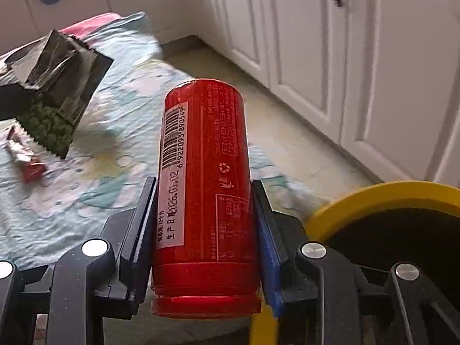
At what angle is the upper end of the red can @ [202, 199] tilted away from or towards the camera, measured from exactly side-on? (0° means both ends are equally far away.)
away by 26°

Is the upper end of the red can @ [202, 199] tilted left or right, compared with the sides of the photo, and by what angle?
left by 2°

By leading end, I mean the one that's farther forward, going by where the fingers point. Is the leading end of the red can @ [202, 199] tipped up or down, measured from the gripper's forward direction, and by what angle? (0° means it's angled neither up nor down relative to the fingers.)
up by 37°

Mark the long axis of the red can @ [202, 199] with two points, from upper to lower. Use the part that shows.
[199, 79] and [206, 318]

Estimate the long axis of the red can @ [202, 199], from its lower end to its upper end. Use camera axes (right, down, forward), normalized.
[-0.07, -0.89, 0.45]

